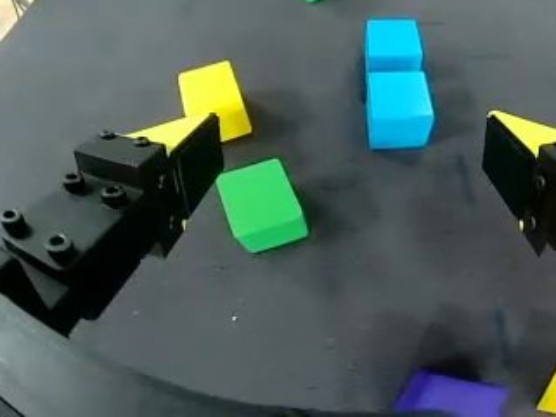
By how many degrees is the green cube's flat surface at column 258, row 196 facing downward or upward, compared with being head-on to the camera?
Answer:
up by 22 deg
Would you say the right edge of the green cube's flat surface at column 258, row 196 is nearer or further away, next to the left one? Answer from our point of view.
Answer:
nearer
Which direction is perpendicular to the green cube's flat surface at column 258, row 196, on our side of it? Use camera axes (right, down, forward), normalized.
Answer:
[-0.14, -0.33, -0.93]
